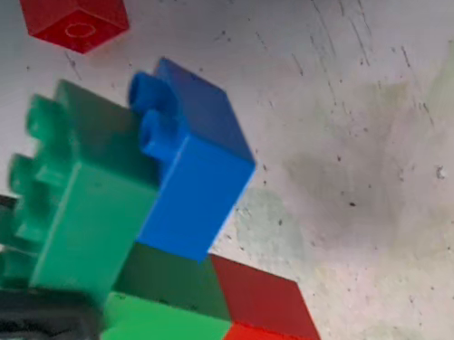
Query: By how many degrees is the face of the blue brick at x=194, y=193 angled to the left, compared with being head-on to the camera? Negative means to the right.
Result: -14
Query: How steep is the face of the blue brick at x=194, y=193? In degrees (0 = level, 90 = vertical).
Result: 59°
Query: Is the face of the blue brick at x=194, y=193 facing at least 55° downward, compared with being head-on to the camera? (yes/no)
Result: no
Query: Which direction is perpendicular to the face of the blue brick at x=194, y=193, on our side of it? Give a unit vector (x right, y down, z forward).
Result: (0.23, 0.55, -0.80)
